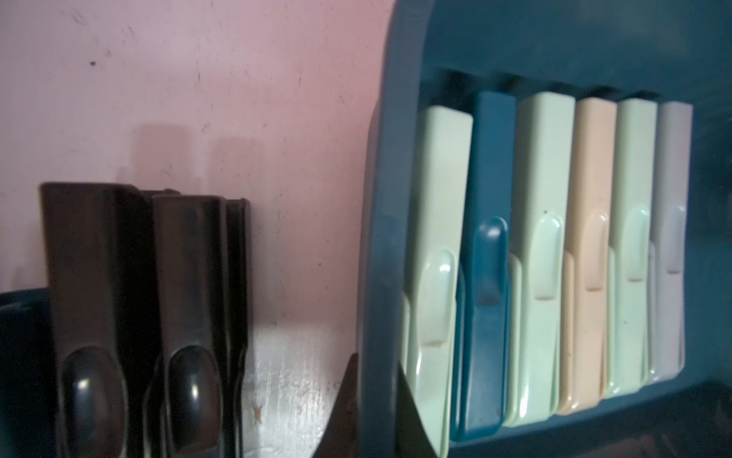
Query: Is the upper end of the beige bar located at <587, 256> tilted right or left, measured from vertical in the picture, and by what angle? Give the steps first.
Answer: Ends: upper <596, 96>; lower <577, 421>
Result: 3° right
